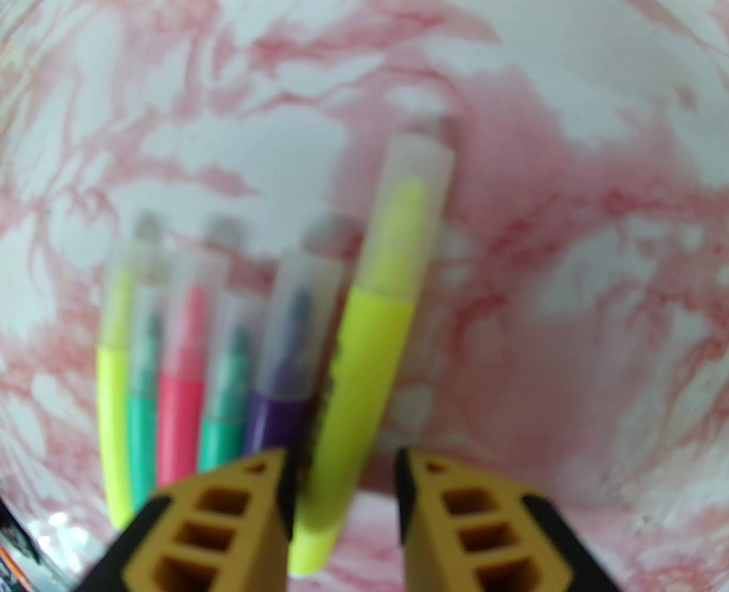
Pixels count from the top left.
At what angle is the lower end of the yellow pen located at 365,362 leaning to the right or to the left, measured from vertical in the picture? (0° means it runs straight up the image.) 16° to the left
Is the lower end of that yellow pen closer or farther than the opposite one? farther
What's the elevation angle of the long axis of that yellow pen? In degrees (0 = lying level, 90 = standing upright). 2°
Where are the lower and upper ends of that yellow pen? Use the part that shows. 298,577 and 424,136
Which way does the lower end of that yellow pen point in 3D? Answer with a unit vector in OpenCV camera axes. [-0.25, 0.96, 0.12]
